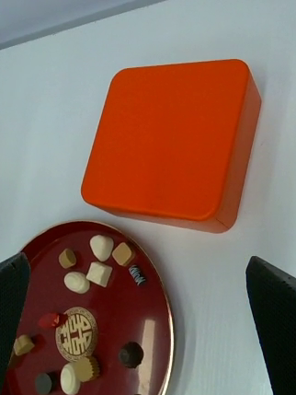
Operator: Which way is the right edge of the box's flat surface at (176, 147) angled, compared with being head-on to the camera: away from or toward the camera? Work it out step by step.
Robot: Normal (right, down, forward): x=-0.47, y=-0.30, z=-0.83
Result: toward
